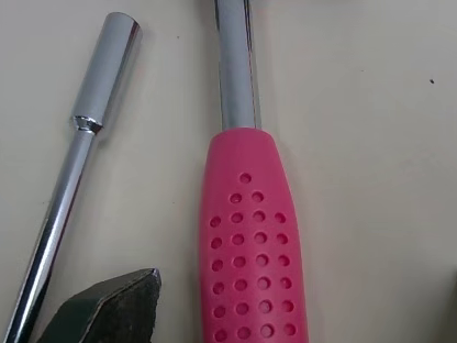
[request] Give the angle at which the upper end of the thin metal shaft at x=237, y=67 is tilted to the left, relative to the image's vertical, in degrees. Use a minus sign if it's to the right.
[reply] 4
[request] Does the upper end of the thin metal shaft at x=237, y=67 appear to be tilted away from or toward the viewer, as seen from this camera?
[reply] away
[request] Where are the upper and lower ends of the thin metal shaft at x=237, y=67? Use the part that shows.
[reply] x=233, y=0 and x=241, y=128
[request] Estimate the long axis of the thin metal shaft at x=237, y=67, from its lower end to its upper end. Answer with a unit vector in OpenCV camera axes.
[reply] x=-0.04, y=-0.88, z=0.48
